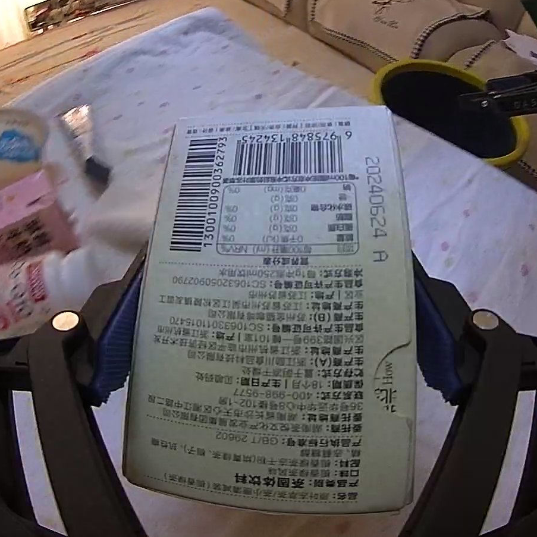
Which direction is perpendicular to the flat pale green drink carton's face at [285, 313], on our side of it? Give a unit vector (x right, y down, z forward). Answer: (-0.16, -0.37, -0.91)
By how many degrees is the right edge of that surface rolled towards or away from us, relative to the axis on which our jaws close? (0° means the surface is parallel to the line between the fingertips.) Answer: towards us by 10°
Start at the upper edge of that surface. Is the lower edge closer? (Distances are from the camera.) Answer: yes
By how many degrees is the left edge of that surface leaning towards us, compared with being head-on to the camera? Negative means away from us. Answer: -7
